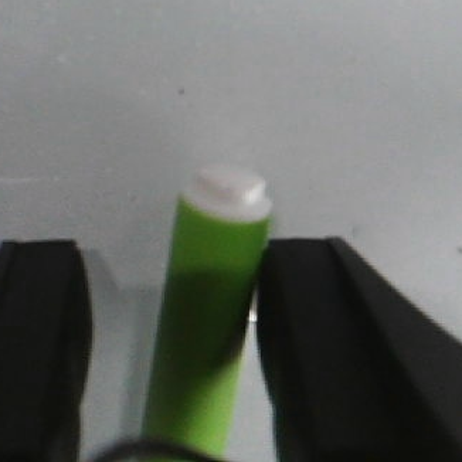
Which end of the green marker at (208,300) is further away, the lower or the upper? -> Lower
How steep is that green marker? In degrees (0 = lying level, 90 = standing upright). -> 2°
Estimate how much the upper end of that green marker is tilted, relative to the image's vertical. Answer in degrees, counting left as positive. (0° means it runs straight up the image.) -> -8
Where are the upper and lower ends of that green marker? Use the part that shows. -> (226,166) and (187,449)
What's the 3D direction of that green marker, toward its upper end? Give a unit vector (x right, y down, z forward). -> x=0.14, y=-0.91, z=-0.39
